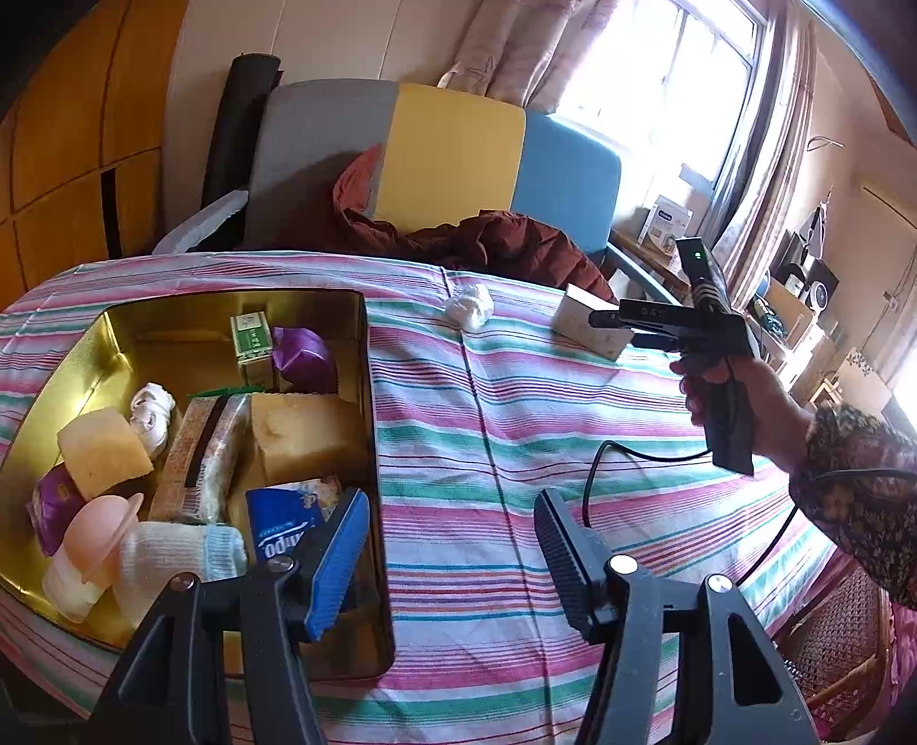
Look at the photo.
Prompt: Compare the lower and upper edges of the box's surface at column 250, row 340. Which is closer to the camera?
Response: lower

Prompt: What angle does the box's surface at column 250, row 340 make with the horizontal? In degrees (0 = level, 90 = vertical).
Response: 2 degrees

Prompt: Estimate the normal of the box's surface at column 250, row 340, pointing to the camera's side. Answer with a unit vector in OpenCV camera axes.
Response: x=0.21, y=-0.77, z=-0.60

